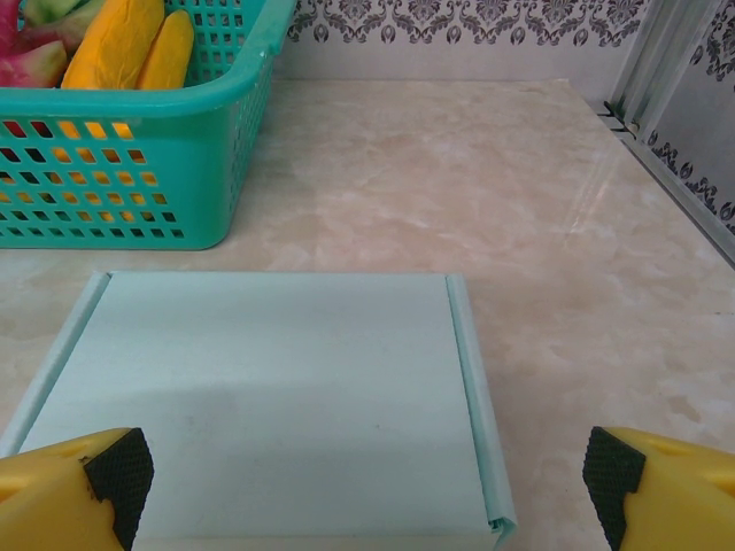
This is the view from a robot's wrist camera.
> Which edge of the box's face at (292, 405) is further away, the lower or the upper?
Upper.
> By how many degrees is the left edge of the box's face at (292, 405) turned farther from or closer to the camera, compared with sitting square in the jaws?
Closer by 1°.
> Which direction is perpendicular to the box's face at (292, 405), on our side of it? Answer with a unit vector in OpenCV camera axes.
(0.01, -0.70, -0.72)
